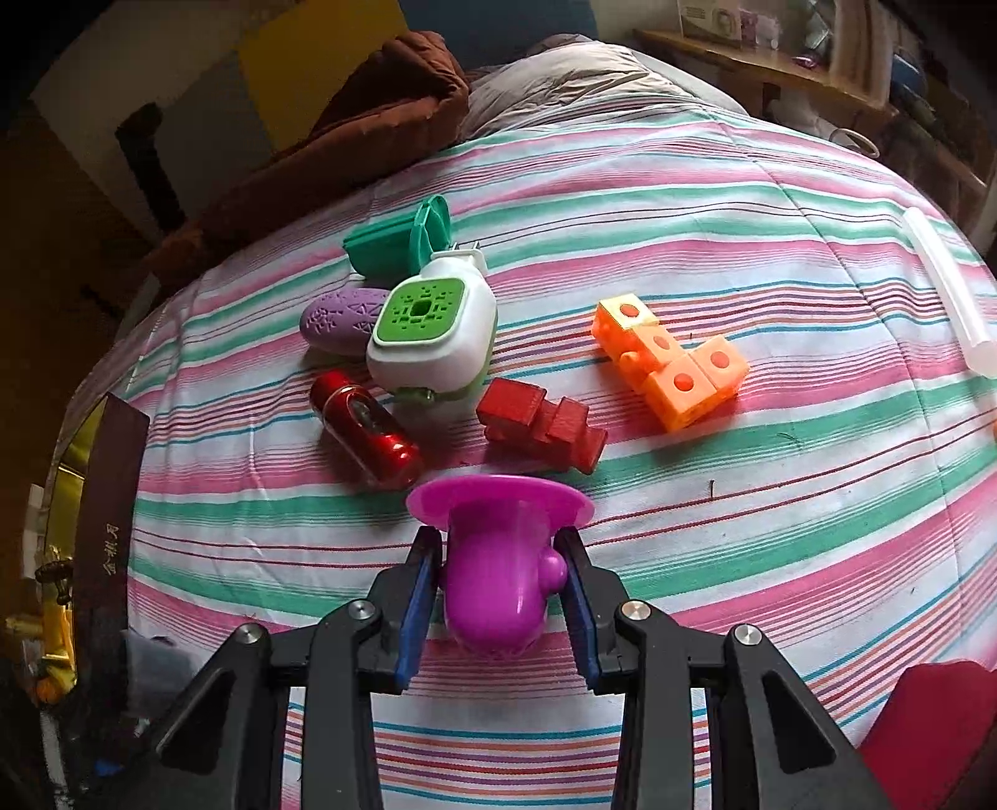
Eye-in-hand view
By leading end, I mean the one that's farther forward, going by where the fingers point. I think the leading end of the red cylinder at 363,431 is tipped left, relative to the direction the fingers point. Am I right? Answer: Yes
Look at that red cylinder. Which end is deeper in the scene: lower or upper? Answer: Upper
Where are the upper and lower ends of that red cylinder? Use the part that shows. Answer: 318,376 and 411,485
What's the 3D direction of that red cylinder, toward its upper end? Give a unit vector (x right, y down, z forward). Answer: [-0.71, -0.60, 0.37]
